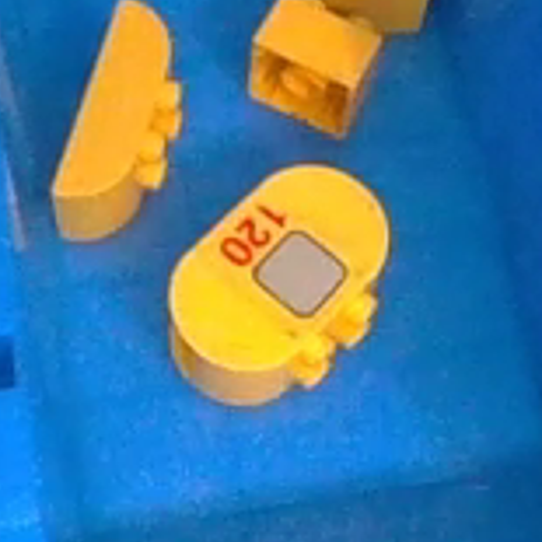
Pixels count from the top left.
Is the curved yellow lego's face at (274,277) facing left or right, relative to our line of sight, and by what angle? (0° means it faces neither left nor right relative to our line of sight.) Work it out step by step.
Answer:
Normal (right, down, forward): x=0.03, y=-0.36, z=-0.93
Result: 2 degrees right
